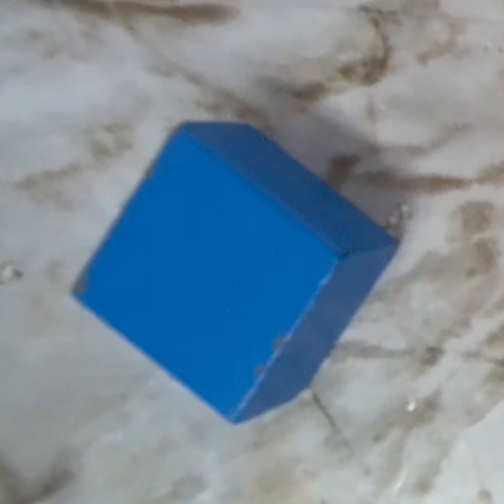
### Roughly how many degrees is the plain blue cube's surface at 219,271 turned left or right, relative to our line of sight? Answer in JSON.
{"direction": "left", "degrees": 38}

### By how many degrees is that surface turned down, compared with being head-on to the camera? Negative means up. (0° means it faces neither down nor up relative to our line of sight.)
9

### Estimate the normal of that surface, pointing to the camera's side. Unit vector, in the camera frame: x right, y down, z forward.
(-0.59, 0.10, -0.80)

